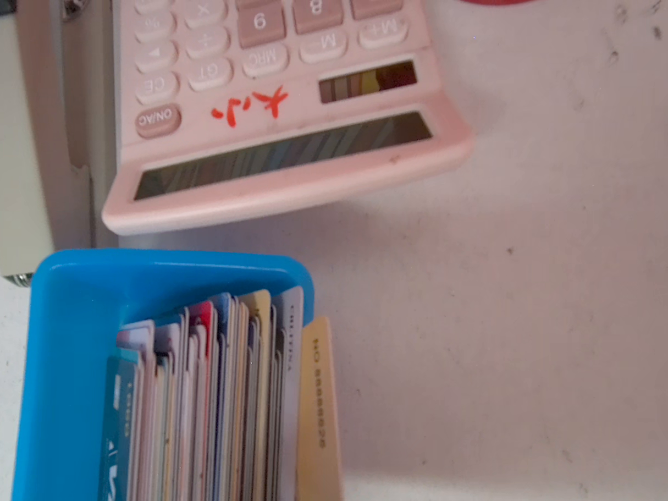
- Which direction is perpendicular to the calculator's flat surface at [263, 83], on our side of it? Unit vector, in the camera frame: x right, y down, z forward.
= x=-0.02, y=-0.40, z=-0.92
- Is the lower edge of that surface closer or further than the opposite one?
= closer
